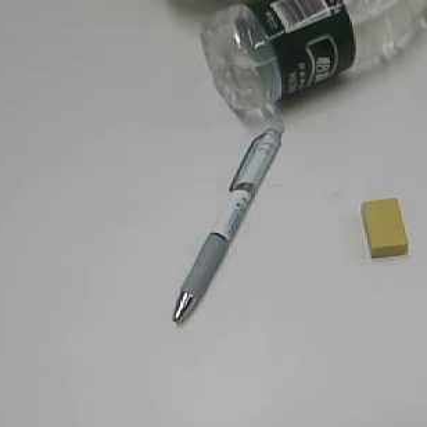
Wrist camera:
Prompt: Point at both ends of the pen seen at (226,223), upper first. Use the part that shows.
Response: (275,122) and (178,323)

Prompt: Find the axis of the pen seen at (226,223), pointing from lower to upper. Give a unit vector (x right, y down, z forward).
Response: x=0.39, y=-0.77, z=0.51

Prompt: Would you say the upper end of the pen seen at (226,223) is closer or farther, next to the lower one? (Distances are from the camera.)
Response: farther

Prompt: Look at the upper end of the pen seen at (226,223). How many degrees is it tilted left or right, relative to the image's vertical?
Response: 26° right

